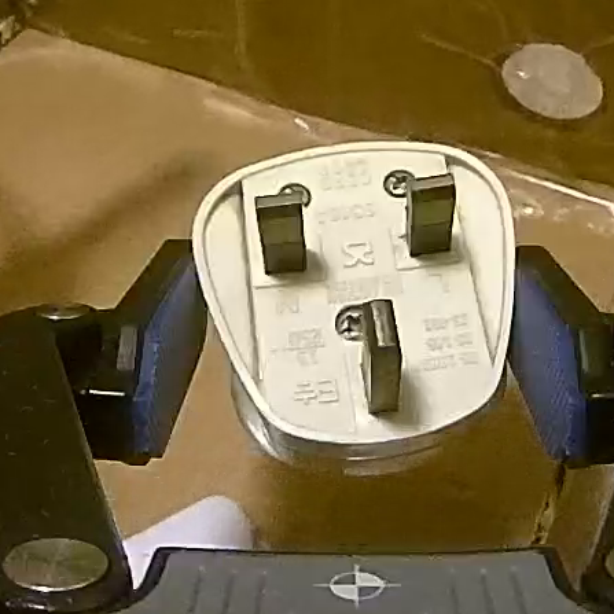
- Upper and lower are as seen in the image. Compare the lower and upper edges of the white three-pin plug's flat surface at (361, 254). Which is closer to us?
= lower
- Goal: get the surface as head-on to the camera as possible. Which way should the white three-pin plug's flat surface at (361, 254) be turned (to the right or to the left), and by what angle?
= turn it right by 3 deg
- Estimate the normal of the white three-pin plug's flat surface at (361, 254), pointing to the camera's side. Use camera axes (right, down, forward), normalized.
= (-0.09, -0.50, -0.86)
